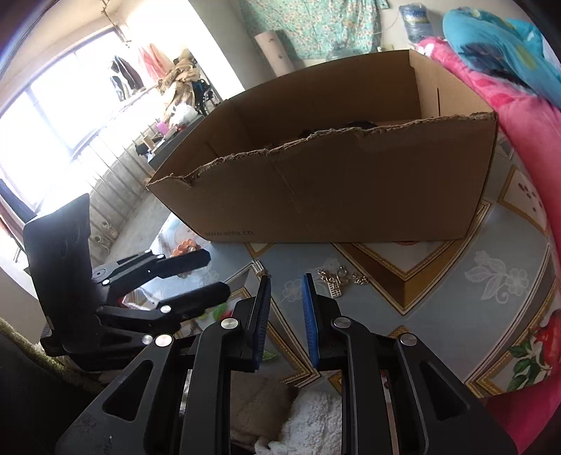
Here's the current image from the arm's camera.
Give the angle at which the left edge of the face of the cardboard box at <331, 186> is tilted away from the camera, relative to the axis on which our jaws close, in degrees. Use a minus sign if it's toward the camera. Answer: 14
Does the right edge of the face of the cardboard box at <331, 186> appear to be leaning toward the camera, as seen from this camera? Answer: Yes.
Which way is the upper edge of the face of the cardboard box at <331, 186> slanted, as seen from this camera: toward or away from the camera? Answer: Toward.
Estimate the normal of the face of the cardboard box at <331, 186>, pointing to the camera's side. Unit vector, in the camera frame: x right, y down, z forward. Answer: x=-0.26, y=0.82, z=-0.50
